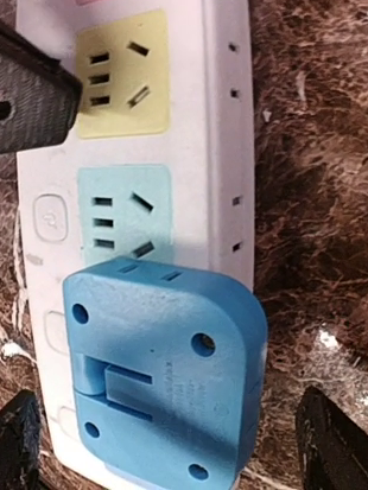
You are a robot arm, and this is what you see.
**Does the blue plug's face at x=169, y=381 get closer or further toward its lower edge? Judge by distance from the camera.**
further

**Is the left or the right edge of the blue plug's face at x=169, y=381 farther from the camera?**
left

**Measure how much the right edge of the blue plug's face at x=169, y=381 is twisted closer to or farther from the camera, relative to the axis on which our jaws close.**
31 deg closer

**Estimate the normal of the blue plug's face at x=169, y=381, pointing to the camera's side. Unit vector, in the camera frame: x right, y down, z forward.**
x=-0.49, y=0.19, z=-0.85

